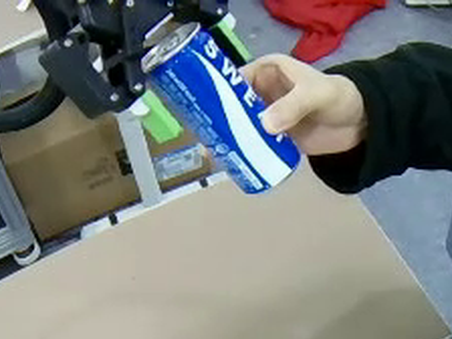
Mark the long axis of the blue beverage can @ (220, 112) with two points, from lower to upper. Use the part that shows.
(275, 186) and (165, 39)
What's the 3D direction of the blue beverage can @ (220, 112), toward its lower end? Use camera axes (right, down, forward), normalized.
x=0.57, y=0.75, z=0.35
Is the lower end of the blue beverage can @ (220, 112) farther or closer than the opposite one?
farther
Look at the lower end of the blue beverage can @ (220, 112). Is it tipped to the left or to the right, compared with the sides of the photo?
right
